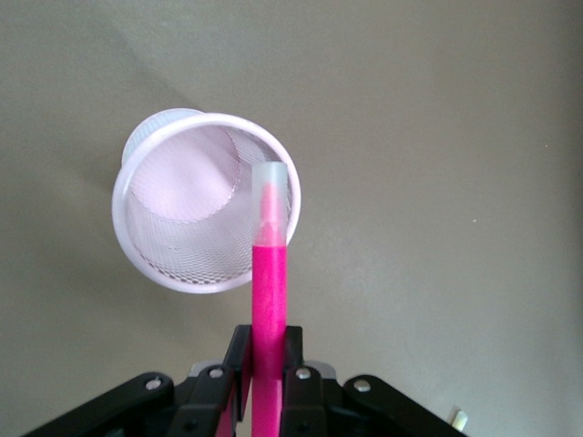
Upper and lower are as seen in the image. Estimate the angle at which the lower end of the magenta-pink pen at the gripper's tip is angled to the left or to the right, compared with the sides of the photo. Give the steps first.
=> Ends: lower x=268, y=436; upper x=270, y=162
Result: 1° left
